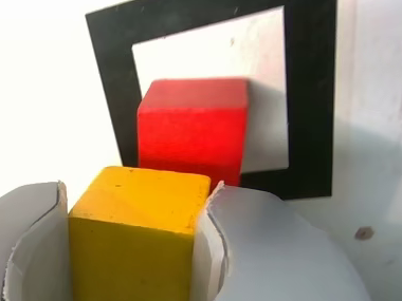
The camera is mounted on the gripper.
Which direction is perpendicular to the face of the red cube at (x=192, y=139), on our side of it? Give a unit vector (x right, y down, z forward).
x=-0.08, y=0.29, z=-0.95
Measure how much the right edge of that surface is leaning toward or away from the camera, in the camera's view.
Toward the camera by 6°
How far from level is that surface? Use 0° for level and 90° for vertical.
7°
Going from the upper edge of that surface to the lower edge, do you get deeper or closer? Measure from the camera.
Deeper
